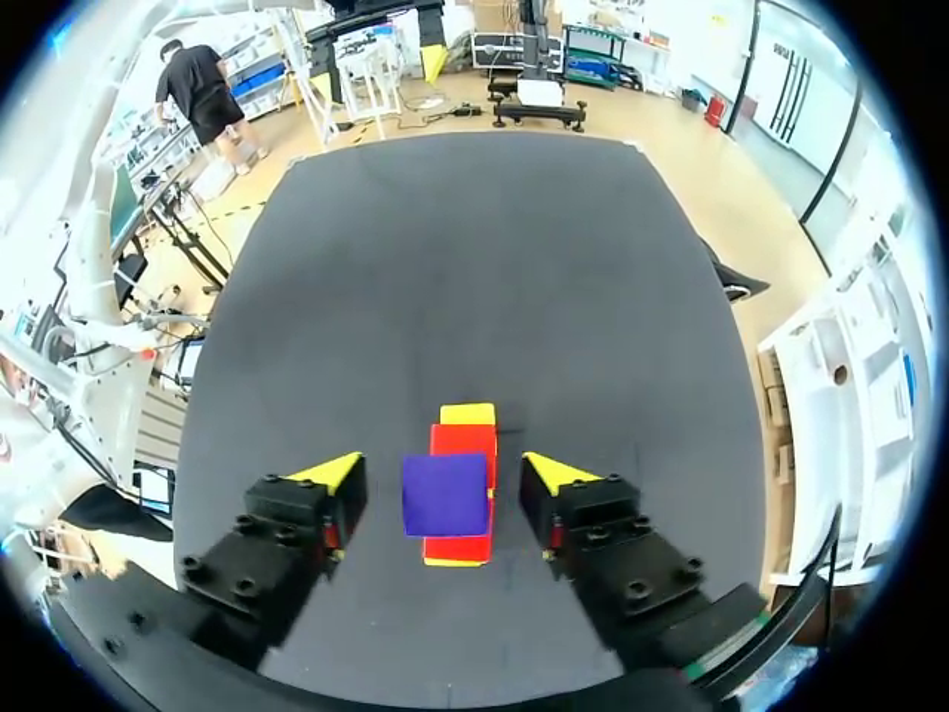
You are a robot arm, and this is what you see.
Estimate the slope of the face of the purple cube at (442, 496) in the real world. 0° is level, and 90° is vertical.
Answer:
6°
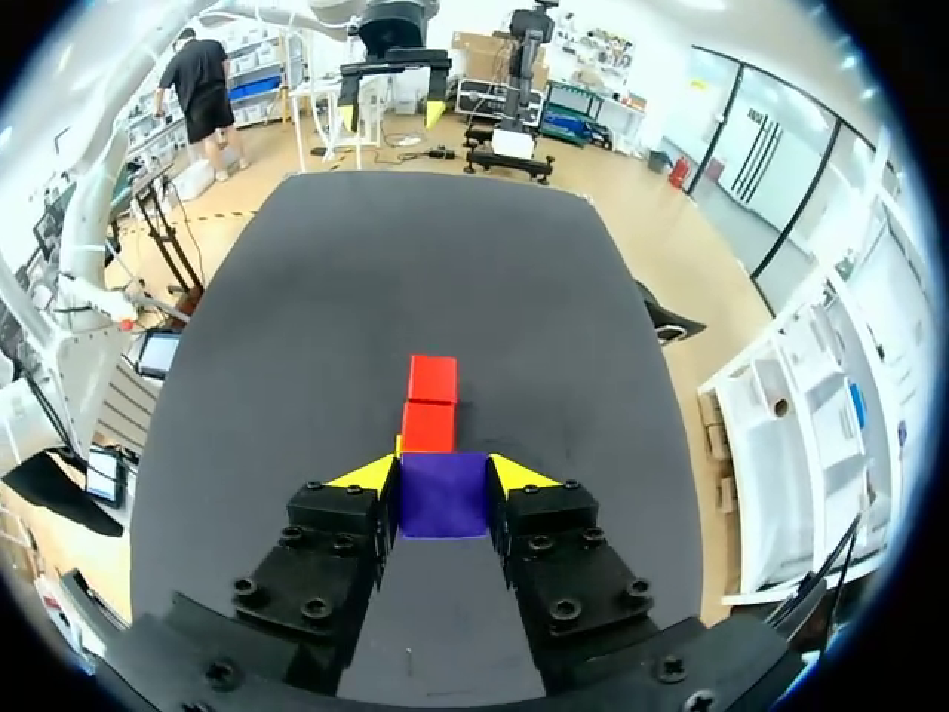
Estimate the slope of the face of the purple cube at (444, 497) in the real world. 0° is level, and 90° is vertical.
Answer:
12°
